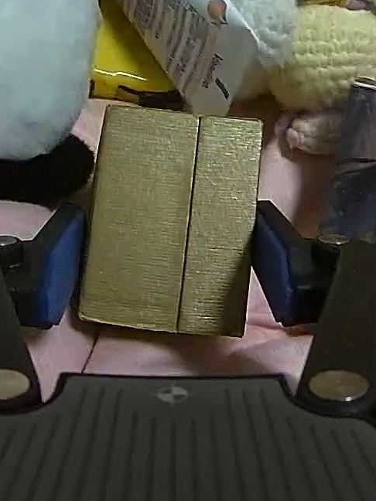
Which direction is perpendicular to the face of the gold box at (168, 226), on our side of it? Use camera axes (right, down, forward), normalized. (0.03, -0.08, -1.00)
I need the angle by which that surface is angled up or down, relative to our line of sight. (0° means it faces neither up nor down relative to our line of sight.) 7 deg up
